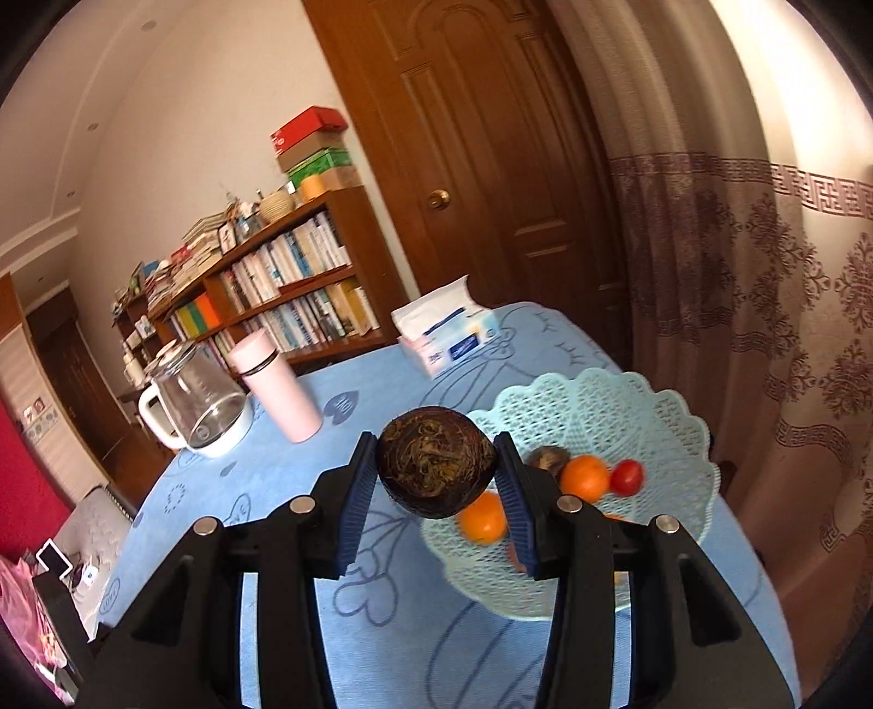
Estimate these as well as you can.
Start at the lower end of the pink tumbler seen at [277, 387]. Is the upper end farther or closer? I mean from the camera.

closer

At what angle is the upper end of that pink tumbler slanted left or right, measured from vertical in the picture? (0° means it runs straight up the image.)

32° left

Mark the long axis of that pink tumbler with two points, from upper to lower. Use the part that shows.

[247, 336] and [310, 437]

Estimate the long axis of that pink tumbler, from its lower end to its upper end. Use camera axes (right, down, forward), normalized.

x=-0.32, y=-0.83, z=-0.45

